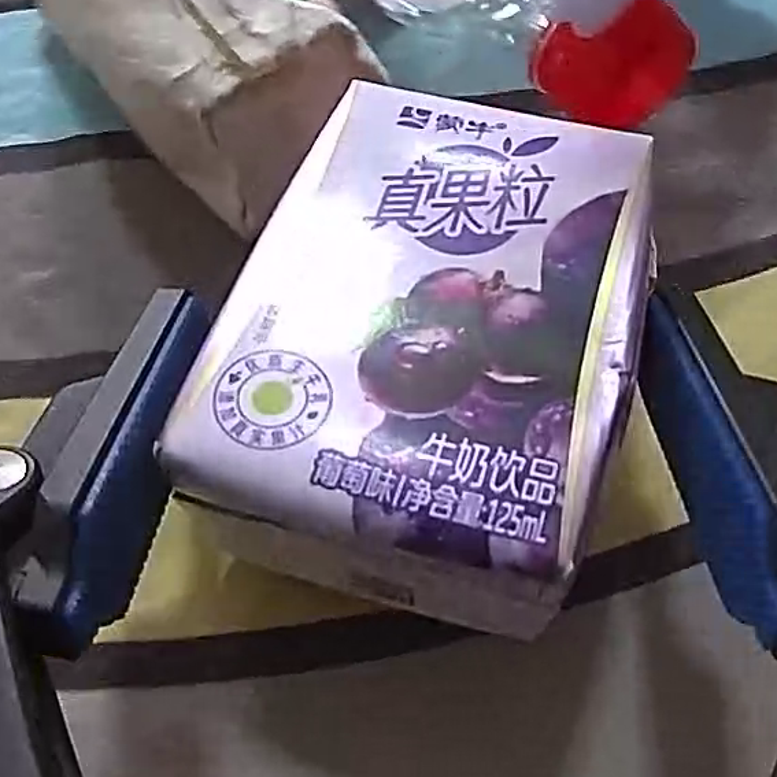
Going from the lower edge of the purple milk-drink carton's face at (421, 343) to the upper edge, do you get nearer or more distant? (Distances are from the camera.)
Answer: More distant
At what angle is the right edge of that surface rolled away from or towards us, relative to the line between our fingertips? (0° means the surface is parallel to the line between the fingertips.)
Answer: Towards by 1 degree
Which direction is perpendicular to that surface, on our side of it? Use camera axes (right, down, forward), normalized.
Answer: (-0.04, -0.45, -0.89)
